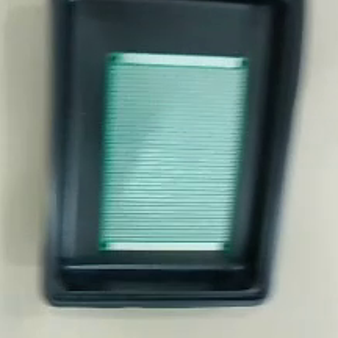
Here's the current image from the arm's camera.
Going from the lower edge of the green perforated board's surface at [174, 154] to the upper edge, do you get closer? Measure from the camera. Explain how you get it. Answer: Normal (right, down, forward): [0.13, 0.27, -0.96]
Result: yep
